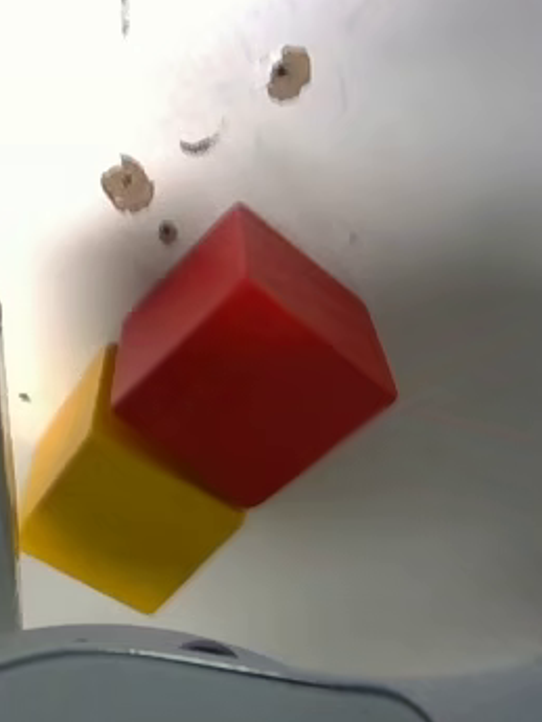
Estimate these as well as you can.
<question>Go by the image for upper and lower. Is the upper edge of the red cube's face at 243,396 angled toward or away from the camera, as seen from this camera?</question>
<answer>Toward the camera.</answer>
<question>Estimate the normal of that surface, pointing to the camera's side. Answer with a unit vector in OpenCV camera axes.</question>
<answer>[0.06, 0.49, -0.87]</answer>
